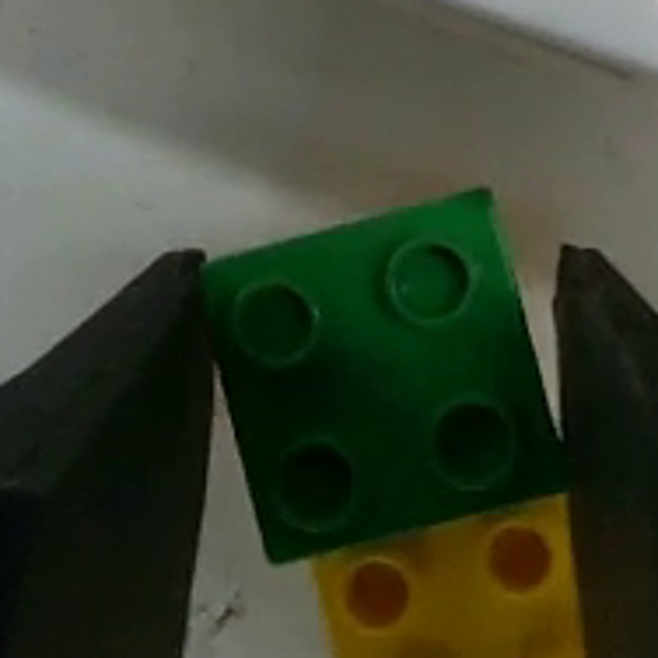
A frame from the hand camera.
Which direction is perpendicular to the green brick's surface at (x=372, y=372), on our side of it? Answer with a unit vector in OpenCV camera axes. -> [-0.12, 0.09, -0.99]
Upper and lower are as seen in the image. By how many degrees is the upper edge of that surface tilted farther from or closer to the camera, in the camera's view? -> closer by 7°
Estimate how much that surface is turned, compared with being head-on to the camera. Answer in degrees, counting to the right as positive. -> -5
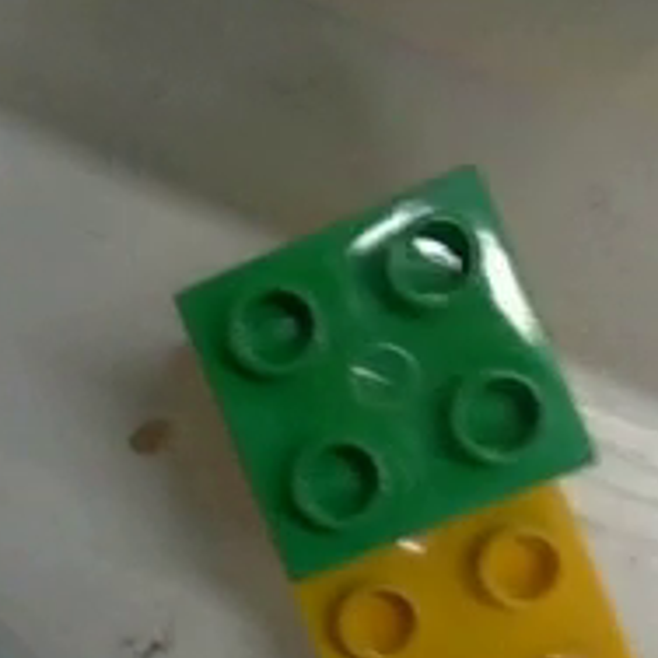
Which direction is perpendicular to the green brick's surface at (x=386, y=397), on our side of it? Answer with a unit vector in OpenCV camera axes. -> [0.07, -0.13, -0.99]
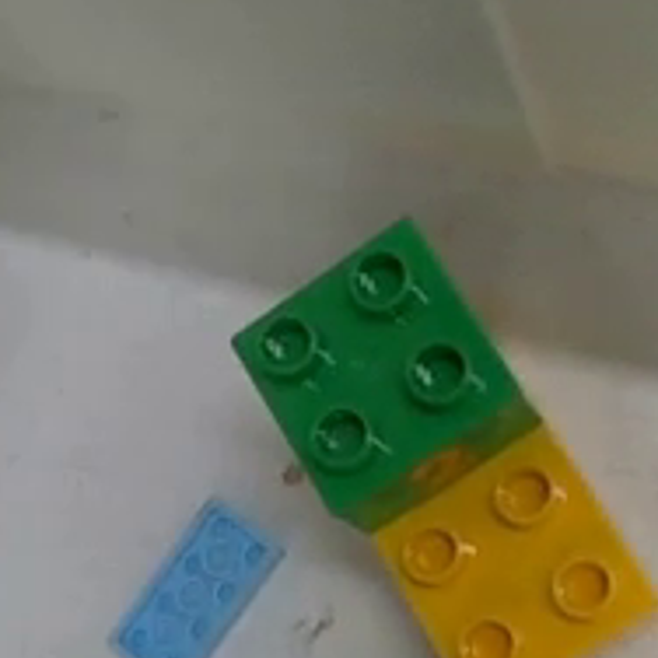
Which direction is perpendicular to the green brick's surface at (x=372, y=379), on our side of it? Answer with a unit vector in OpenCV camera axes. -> [-0.30, -0.27, -0.92]
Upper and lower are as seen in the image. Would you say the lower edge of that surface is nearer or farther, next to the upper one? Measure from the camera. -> nearer
